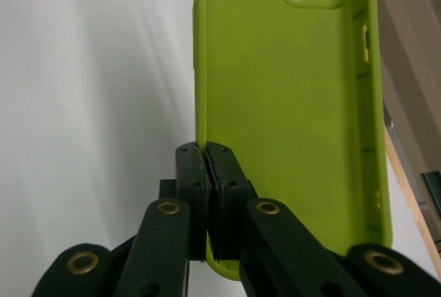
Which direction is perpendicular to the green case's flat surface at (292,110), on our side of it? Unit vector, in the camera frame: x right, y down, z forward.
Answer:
(0.17, -0.05, -0.98)
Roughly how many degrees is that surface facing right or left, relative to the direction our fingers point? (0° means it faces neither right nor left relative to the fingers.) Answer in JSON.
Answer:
{"direction": "none", "degrees": 0}
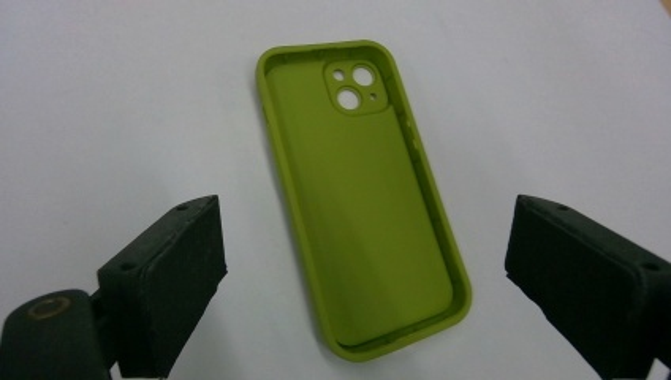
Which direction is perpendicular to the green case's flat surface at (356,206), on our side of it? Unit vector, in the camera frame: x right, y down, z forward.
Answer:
(0.23, -0.25, -0.94)
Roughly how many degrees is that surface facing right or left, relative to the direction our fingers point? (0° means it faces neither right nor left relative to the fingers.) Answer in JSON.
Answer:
{"direction": "right", "degrees": 15}
